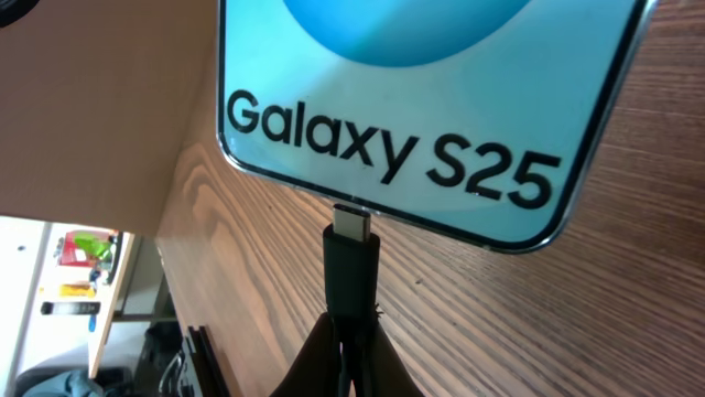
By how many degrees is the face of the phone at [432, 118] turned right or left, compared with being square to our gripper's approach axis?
24° left
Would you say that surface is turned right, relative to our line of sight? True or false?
false
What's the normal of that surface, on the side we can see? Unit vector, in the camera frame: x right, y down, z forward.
(-0.41, 0.24, -0.88)
